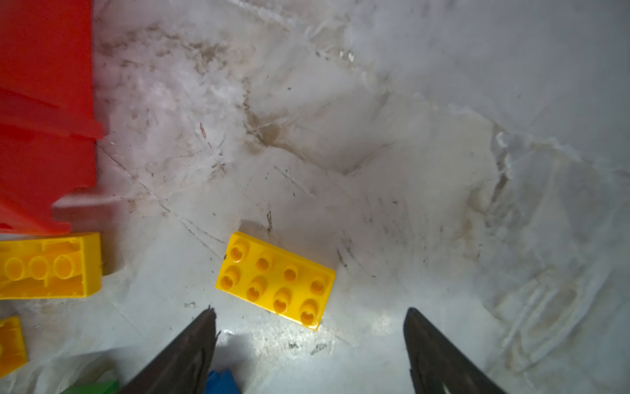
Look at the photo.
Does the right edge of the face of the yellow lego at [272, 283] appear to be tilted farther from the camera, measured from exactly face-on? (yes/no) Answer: no
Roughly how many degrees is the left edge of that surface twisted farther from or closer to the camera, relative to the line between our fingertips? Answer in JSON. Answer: {"direction": "farther", "degrees": 6}
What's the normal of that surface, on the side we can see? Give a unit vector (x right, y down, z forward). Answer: x=-0.08, y=-0.02, z=-1.00
